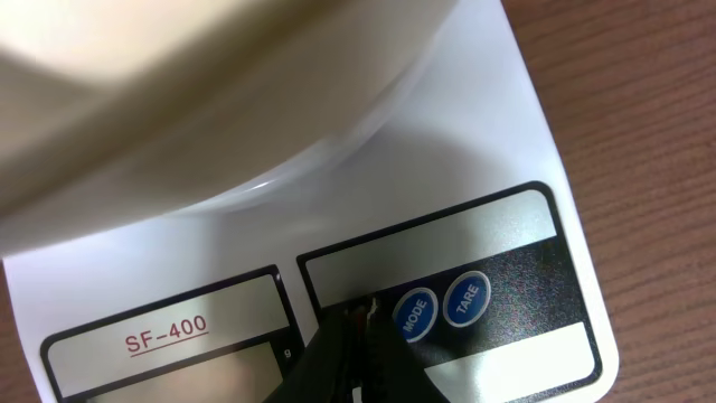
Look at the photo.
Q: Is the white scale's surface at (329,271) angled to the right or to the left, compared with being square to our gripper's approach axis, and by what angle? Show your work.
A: Normal (right, down, forward): x=-0.03, y=0.01, z=-1.00
Fingers: x=0.01, y=-0.44, z=0.90
Result: To the left by 1 degree.
